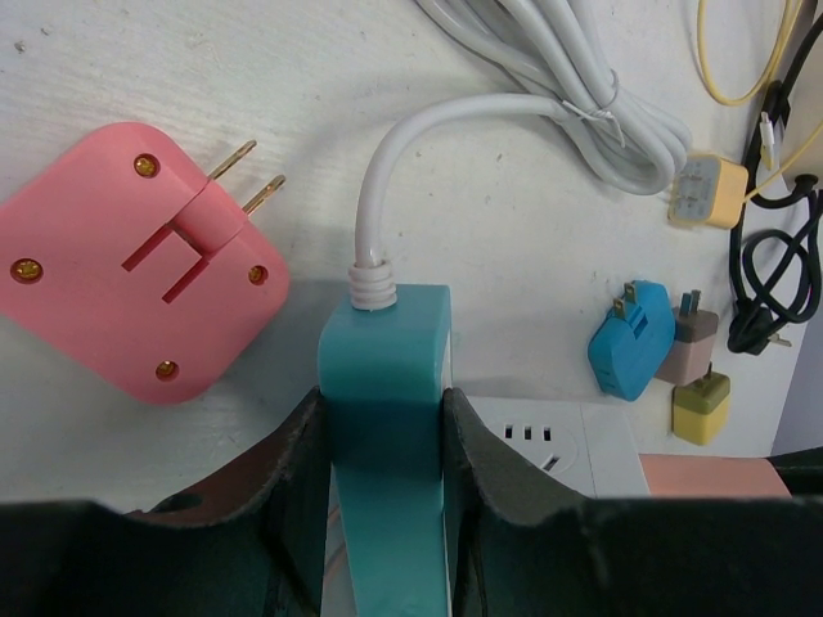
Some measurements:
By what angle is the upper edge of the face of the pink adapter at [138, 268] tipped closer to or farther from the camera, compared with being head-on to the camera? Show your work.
Normal (right, down, forward): [0.57, 0.20, -0.80]
Result: Closer to the camera by 8°.
